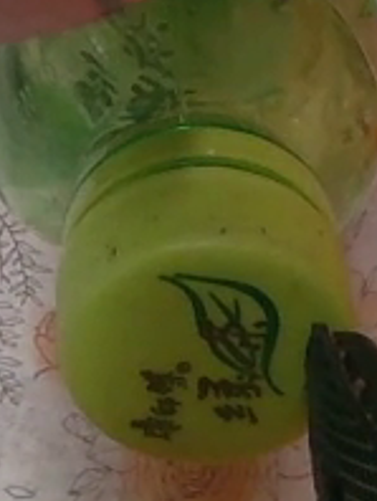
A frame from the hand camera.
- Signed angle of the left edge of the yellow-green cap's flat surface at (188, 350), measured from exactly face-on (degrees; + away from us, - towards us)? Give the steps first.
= Normal (right, down, forward): [0.04, 0.60, -0.80]
Result: -3
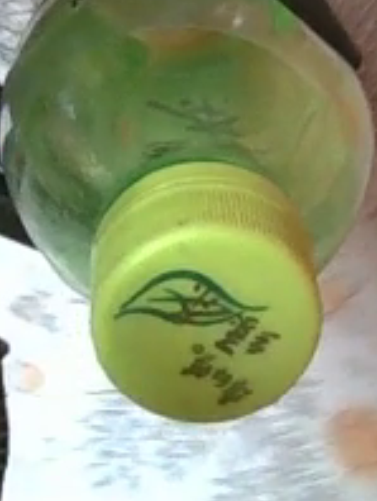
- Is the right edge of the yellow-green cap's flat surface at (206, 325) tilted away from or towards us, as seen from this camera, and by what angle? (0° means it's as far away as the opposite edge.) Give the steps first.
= Normal (right, down, forward): [0.07, 0.48, -0.88]
Result: 6° away.
